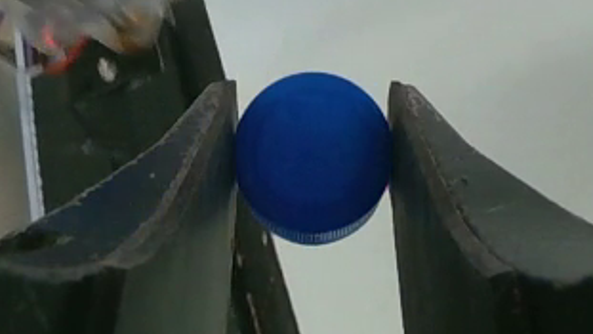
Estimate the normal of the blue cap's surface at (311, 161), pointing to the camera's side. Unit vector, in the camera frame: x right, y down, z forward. (-0.03, -0.11, -0.99)
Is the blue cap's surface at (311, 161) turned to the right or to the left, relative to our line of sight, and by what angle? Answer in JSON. {"direction": "left", "degrees": 1}
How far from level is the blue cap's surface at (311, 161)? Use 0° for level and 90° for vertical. 22 deg
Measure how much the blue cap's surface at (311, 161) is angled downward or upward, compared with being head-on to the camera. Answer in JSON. {"direction": "up", "degrees": 7}
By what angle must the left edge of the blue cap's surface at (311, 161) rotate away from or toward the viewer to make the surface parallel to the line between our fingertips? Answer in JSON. {"turn": "none", "degrees": 0}
